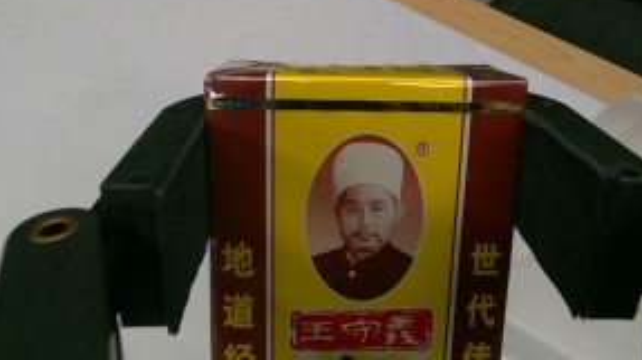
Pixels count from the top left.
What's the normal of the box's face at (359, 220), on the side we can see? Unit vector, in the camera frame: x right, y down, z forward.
(0.03, 0.34, -0.94)
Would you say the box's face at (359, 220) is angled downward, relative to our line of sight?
Yep
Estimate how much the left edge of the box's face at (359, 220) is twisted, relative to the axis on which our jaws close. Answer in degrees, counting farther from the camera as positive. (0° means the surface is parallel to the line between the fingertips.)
-1
